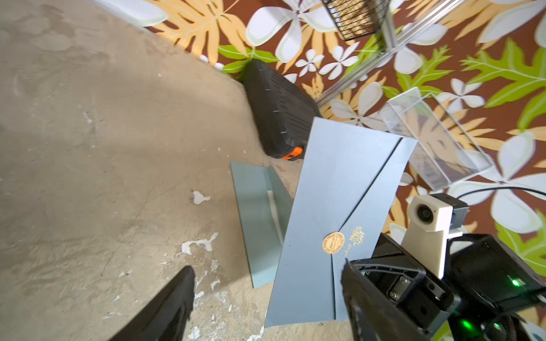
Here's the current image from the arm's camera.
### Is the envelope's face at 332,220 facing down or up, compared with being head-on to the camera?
down

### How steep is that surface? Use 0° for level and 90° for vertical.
59°

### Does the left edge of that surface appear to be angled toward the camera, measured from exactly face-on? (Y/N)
Y

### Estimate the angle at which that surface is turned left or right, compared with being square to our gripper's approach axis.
right by 11°

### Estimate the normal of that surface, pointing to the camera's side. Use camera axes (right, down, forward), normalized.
x=0.20, y=0.32, z=-0.92

